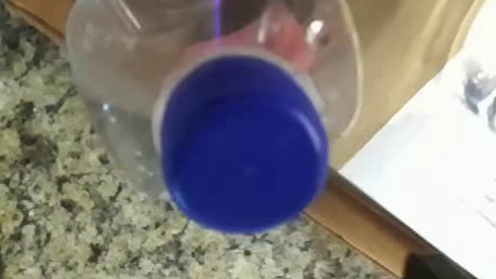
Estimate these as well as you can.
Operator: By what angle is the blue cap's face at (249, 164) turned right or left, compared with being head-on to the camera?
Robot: Right by 10°
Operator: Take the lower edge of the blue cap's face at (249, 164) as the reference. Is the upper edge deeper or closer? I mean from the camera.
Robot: Closer
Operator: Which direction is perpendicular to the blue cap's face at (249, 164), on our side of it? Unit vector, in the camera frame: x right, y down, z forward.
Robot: (0.15, 0.36, -0.92)
